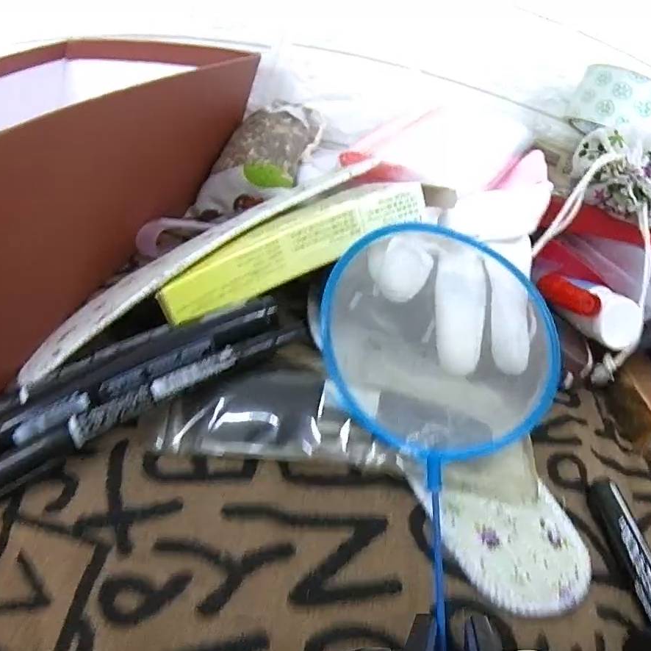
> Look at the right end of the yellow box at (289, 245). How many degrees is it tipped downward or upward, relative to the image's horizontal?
25° upward.
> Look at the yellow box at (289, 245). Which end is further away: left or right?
The right end.
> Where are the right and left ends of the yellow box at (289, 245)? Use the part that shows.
(421, 189) and (163, 313)
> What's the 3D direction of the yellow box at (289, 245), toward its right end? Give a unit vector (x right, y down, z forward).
x=0.86, y=-0.45, z=0.25
